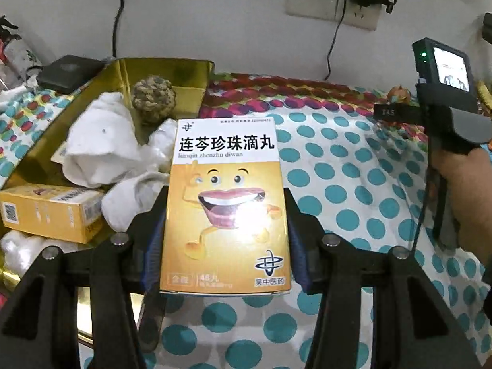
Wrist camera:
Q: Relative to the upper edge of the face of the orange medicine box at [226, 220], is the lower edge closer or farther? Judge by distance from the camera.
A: closer
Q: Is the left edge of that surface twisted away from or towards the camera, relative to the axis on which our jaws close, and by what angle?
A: away by 3°
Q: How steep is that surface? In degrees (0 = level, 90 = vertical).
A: 11°
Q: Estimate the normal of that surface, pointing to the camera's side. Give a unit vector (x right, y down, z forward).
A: x=0.03, y=-0.48, z=-0.88
